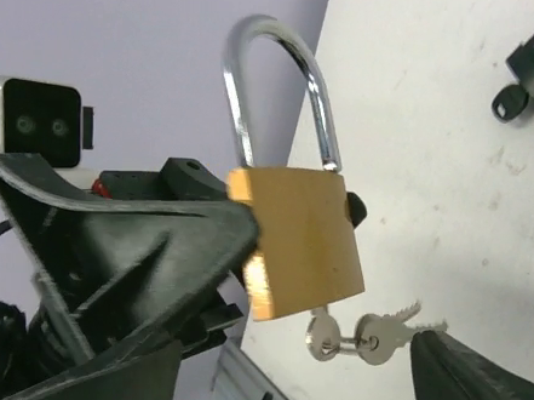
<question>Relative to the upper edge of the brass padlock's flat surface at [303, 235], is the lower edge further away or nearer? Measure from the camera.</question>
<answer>Nearer</answer>
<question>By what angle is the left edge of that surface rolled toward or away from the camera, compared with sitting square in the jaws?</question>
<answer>49 degrees toward</answer>
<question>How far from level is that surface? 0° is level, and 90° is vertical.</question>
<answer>74 degrees</answer>
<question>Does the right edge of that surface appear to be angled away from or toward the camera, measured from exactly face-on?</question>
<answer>Away</answer>
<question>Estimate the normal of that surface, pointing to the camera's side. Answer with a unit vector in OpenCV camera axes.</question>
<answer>x=0.71, y=-0.22, z=-0.67</answer>
